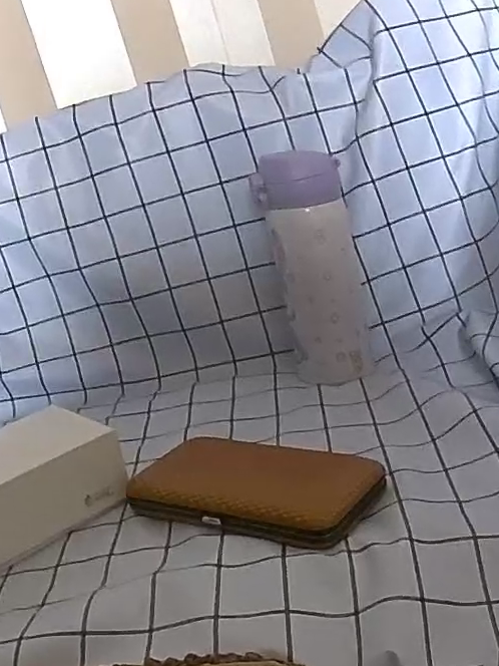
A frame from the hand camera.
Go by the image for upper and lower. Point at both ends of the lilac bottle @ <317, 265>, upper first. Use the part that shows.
<295, 150> and <334, 383>
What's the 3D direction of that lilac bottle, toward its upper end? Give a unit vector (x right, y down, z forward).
x=-0.17, y=-0.94, z=-0.28
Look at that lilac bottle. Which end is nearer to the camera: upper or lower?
The upper end
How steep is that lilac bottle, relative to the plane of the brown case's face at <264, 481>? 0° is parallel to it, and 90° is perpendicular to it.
88°
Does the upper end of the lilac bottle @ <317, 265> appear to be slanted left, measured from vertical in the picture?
Yep
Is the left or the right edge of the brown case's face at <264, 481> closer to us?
The right edge
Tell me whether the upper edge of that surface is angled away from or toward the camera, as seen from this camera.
Away from the camera
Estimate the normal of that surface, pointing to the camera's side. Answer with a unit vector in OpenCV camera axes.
x=-0.21, y=-0.93, z=-0.30
